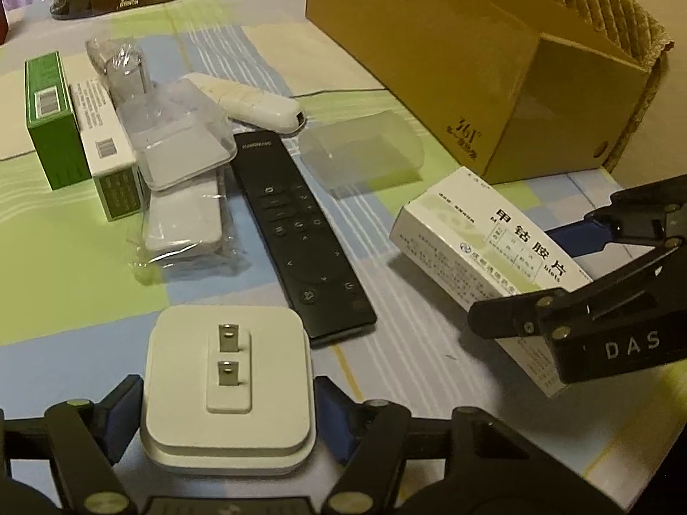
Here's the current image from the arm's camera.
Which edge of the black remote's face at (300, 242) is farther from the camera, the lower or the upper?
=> Upper
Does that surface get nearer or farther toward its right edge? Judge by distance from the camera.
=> Farther
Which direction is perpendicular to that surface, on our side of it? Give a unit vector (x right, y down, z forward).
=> (0.22, -0.60, -0.77)
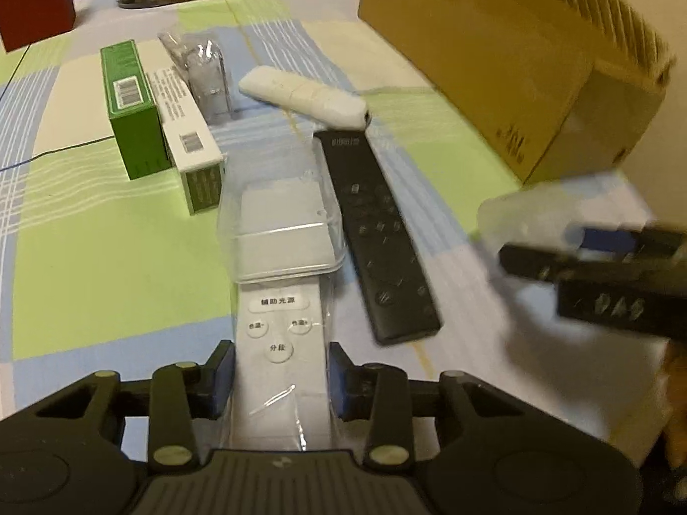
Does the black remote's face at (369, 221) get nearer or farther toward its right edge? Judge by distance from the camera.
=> Farther
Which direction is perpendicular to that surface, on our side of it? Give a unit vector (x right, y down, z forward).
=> (0.19, -0.52, -0.83)
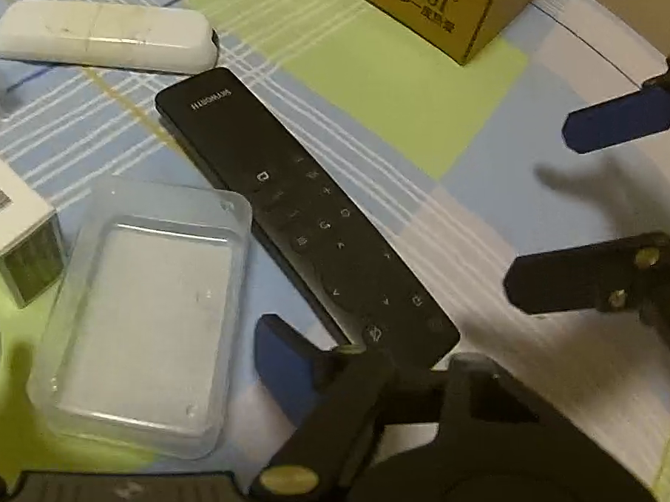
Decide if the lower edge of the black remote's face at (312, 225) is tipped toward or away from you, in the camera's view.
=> Toward
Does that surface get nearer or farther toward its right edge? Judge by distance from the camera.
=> Farther
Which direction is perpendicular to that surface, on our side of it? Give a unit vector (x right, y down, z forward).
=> (0.29, -0.48, -0.83)
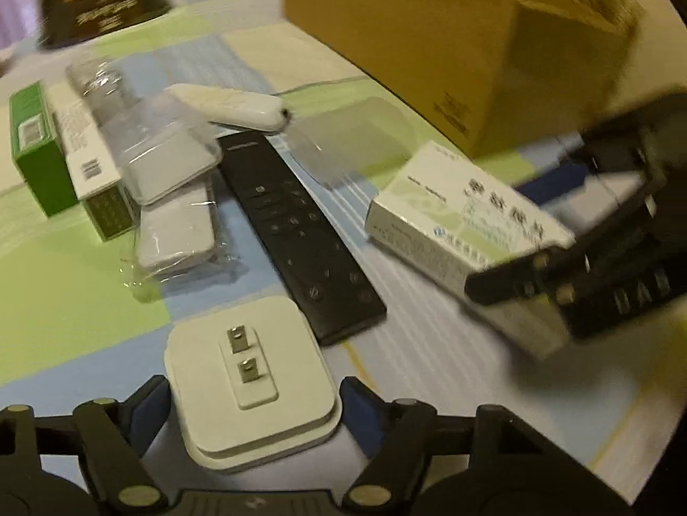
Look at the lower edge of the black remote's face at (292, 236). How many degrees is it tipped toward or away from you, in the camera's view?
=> Toward by 39°
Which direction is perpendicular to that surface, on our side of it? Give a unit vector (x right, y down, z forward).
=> (0.13, -0.59, -0.79)
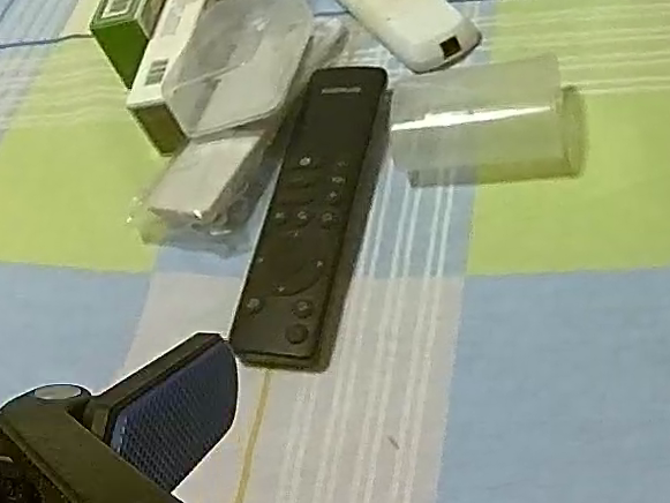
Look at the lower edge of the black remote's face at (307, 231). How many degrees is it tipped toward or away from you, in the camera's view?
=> Toward by 36°
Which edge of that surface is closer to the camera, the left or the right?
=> Right
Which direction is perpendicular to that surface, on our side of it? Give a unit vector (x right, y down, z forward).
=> (-0.30, -0.54, -0.79)
